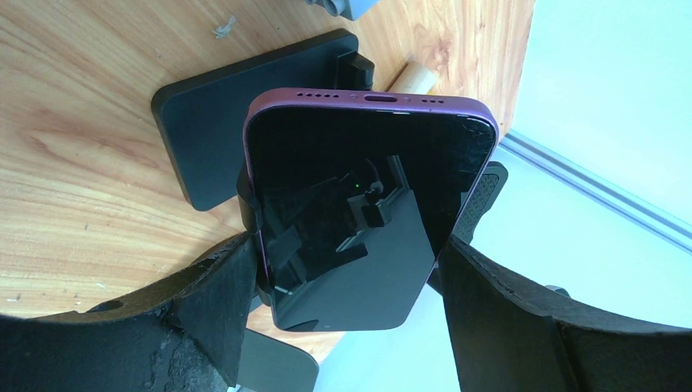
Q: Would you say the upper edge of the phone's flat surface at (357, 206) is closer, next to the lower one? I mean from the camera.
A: yes
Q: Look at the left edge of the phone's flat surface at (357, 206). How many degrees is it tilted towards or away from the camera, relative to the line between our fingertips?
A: 4 degrees towards
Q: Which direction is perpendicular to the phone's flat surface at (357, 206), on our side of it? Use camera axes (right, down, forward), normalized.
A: [0.06, 0.64, -0.76]
